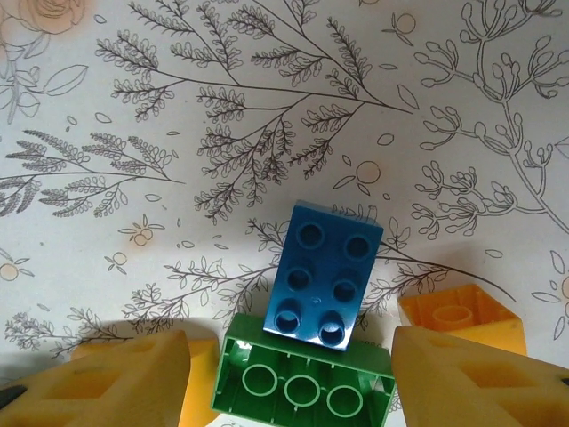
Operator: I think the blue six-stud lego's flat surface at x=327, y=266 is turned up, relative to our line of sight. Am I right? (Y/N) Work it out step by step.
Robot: Normal (right, down, forward): [-0.11, 0.17, -0.98]
Result: N
